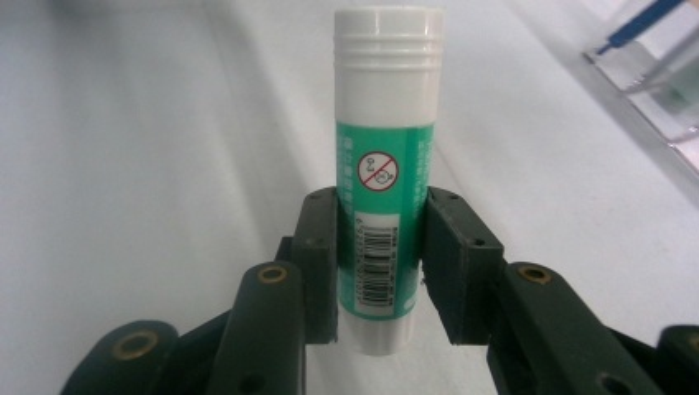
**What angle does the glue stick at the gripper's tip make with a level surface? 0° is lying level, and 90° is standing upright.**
48 degrees

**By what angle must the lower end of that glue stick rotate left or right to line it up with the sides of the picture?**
Turn it right by 4 degrees

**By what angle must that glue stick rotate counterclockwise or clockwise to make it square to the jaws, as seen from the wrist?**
Turn it counterclockwise by 1 degree

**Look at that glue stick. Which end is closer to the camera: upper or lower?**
The upper end

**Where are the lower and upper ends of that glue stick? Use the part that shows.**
x=370, y=354 and x=394, y=7

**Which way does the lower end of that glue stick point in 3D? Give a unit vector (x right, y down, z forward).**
x=-0.03, y=0.93, z=0.35

